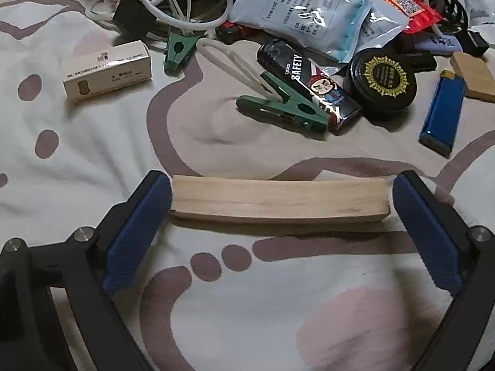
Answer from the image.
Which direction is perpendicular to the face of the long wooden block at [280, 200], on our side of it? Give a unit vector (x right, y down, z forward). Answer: x=-0.04, y=-0.39, z=-0.92
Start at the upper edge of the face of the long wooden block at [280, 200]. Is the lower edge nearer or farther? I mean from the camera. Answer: Nearer.
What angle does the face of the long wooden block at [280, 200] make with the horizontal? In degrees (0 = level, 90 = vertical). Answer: 6°.
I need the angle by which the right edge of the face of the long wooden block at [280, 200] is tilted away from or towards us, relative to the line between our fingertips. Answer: 2° away.
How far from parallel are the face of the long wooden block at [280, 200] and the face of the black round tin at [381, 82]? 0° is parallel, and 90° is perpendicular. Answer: 12°.
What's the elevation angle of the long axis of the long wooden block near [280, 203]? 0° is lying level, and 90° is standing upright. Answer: 3°.
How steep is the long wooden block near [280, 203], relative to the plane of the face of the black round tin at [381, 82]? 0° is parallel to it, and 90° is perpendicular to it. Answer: 0°.
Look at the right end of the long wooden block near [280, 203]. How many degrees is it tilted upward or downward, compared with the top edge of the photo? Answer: 1° down.
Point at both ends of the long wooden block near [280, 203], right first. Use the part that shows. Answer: [389, 199] and [170, 196]
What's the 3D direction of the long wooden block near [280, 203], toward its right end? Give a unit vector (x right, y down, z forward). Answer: x=1.00, y=0.03, z=-0.05
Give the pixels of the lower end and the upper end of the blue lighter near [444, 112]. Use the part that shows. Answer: [432, 151] and [454, 72]
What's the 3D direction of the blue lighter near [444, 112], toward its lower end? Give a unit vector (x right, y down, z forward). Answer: x=-0.63, y=0.70, z=-0.32
